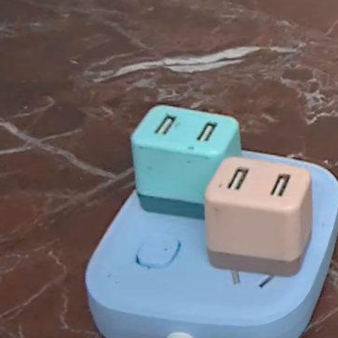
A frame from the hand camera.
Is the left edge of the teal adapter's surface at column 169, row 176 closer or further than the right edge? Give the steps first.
Normal (right, down, forward): [-0.42, 0.65, -0.64]
Result: Further.
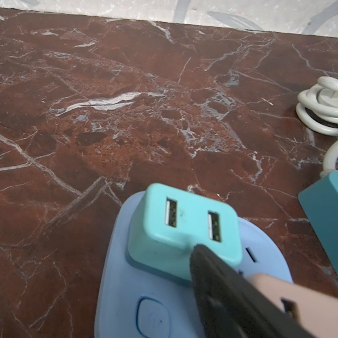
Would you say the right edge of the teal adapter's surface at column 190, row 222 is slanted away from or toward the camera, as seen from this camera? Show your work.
Normal (right, down, forward): [0.31, -0.51, -0.81]
Result: Away from the camera.
